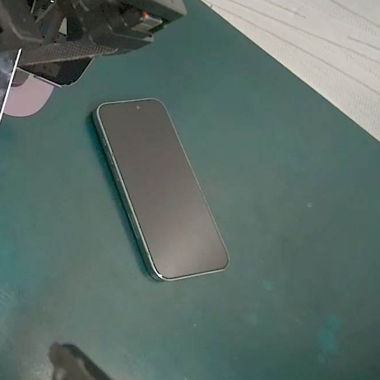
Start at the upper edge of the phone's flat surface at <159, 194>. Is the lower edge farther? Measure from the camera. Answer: no
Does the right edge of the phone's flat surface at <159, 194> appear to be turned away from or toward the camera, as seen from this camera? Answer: away
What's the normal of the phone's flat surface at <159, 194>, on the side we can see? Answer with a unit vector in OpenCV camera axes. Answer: (0.67, -0.32, -0.67)
